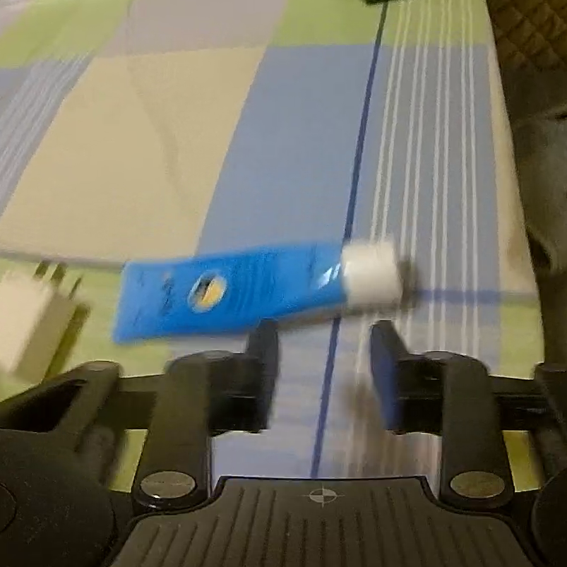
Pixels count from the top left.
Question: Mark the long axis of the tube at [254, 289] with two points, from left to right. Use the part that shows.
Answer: [108, 307] and [400, 267]

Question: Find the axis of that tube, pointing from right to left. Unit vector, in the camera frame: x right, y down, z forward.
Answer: (-0.91, 0.13, 0.38)

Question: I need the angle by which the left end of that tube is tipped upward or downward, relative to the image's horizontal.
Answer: Downward by 8 degrees.

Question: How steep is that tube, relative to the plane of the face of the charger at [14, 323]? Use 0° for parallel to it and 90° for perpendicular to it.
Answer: 12 degrees.

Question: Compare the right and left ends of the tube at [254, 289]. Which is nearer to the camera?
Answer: The right end.

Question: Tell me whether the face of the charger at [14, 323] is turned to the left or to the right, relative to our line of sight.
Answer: To the left.

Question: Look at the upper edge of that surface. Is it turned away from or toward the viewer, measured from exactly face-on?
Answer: Away from the viewer.

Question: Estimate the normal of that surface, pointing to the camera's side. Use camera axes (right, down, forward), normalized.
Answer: (-0.20, -0.47, -0.86)

